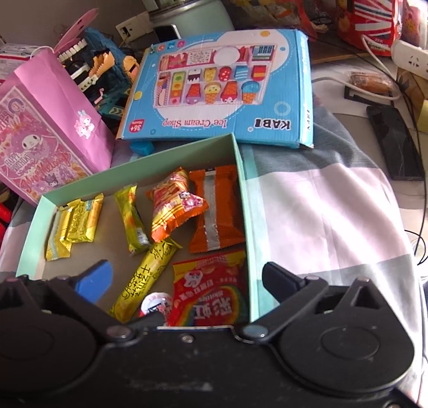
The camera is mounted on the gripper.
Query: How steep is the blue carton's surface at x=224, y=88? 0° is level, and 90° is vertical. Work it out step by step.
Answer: Normal (right, down, forward): (-0.32, -0.12, -0.94)
Up: (-0.29, -0.50, -0.82)
Result: 23°
